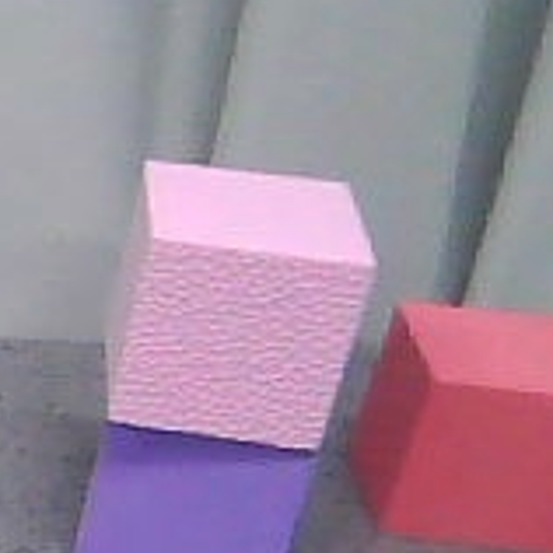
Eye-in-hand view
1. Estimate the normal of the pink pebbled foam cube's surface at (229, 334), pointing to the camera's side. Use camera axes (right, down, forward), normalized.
(0.05, 0.39, -0.92)
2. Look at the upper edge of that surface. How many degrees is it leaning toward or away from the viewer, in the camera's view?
25 degrees toward the viewer
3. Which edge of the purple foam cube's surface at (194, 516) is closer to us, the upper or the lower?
The upper edge
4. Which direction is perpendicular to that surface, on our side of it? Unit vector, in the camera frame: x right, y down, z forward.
(-0.03, 0.43, -0.90)
